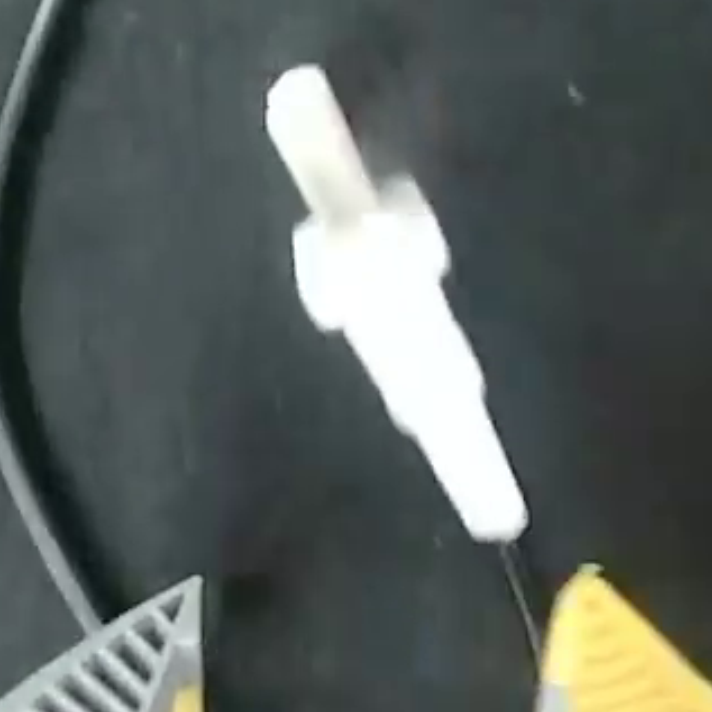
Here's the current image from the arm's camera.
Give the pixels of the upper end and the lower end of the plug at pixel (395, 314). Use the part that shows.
(280, 75) and (506, 544)
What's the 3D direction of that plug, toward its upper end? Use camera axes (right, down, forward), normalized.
(-0.44, -0.86, -0.25)
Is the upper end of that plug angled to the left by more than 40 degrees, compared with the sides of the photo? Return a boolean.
false
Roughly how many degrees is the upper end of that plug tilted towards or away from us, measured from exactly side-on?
towards by 14 degrees
